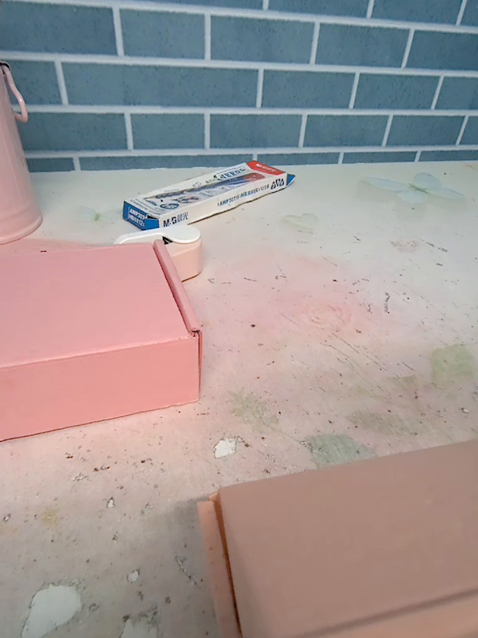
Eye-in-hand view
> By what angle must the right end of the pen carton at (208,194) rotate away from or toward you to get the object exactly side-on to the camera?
Turn it toward me by 41°
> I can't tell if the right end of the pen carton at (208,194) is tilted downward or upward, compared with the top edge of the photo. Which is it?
Up
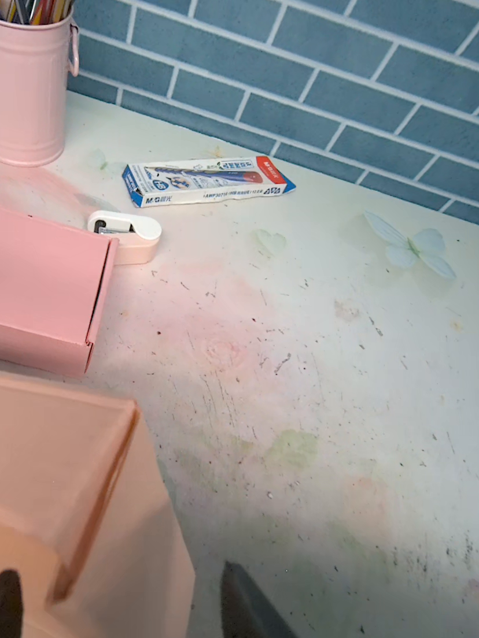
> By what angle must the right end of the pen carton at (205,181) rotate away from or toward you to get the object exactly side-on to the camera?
Turn it toward me by 36°
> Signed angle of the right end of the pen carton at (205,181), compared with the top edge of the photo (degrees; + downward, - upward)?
-5
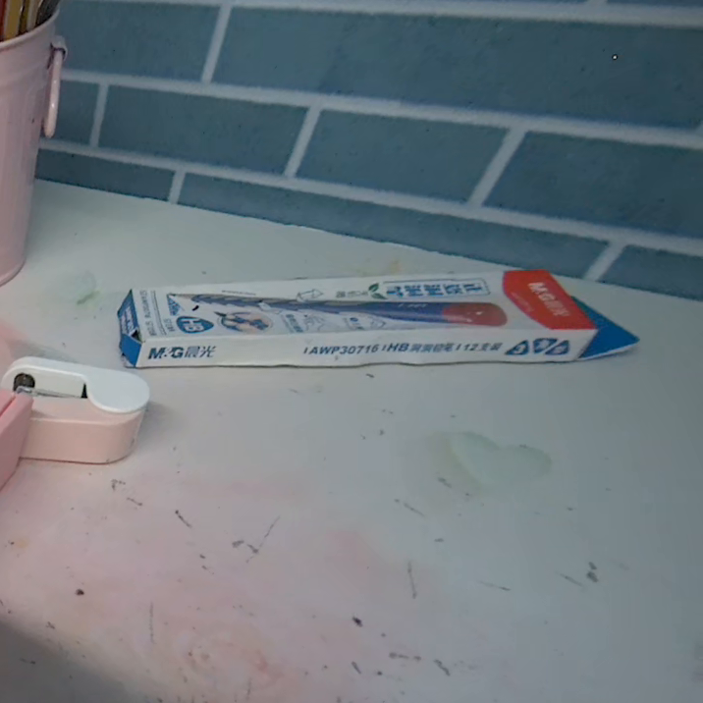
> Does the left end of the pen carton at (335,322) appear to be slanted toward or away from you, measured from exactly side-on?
Toward
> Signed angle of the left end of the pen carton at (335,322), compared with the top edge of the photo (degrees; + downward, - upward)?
2
